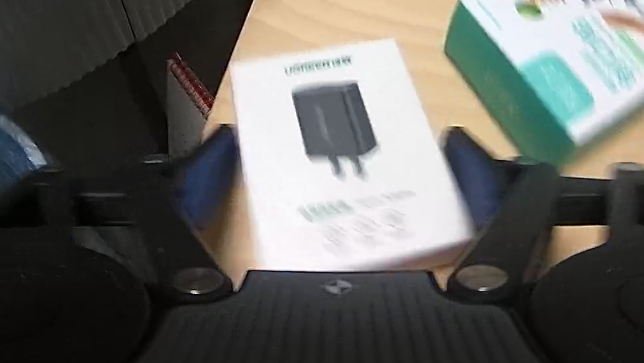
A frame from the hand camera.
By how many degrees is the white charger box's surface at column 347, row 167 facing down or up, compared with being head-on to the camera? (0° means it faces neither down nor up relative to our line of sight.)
Up by 25°.
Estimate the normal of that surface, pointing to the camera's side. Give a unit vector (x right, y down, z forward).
(-0.05, -0.39, -0.92)
